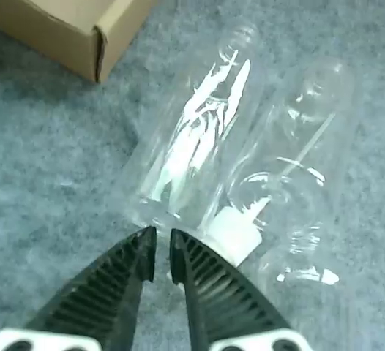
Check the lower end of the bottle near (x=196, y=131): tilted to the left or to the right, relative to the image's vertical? to the left
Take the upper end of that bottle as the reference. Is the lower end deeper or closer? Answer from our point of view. closer
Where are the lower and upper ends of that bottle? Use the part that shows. (x=148, y=229) and (x=249, y=22)
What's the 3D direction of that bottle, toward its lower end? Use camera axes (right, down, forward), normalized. (-0.39, 0.83, -0.39)
